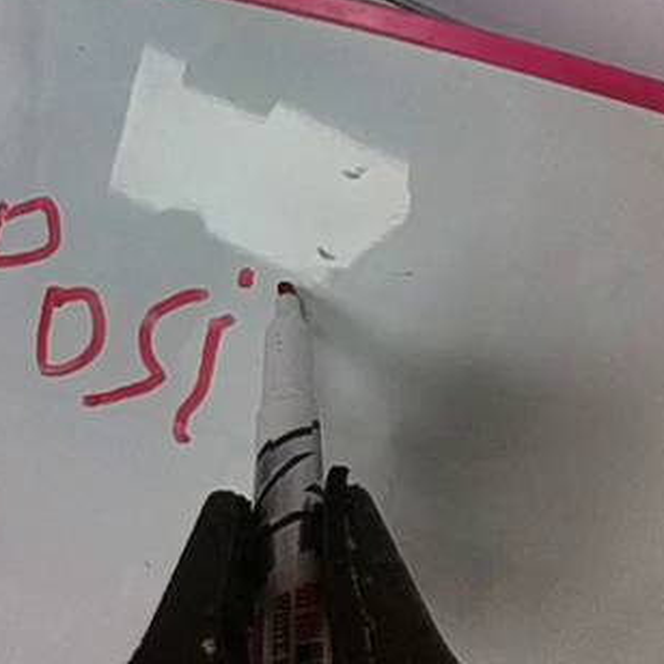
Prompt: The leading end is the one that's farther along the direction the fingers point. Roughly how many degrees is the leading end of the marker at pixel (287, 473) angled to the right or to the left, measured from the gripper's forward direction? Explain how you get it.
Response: Ends: upper (286, 283); lower (287, 663)
Axis, lower to upper (right, down, forward): [-0.06, -0.55, 0.83]
Fingers: [-0.06, -0.65, 0.76]
Result: 0 deg.

